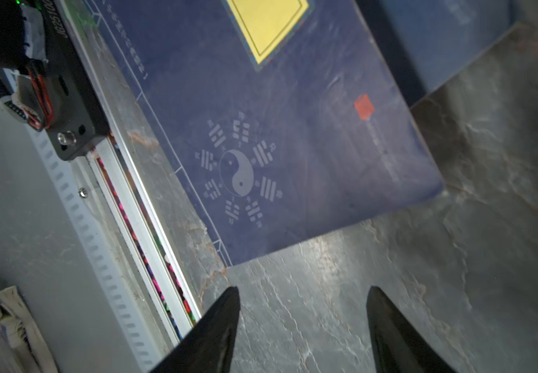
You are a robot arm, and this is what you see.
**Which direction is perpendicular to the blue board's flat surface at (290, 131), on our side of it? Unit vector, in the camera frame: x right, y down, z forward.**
[-0.57, 0.26, -0.78]

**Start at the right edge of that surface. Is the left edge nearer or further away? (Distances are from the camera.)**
Further away.

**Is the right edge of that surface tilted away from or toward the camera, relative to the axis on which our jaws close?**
Toward the camera.

